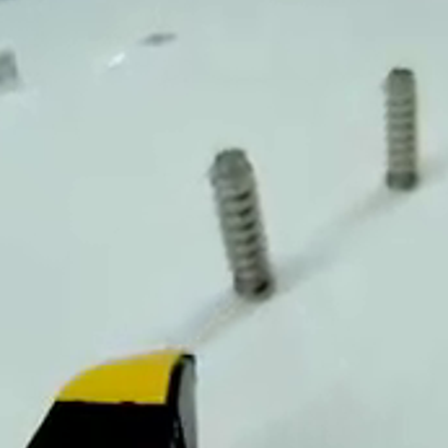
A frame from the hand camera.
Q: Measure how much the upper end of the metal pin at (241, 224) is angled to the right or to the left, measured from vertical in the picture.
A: 11° left
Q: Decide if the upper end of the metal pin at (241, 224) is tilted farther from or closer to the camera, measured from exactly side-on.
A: closer
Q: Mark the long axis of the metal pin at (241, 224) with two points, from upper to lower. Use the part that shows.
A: (227, 150) and (257, 297)
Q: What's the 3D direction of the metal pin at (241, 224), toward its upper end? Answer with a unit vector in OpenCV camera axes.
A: (-0.17, -0.80, -0.58)
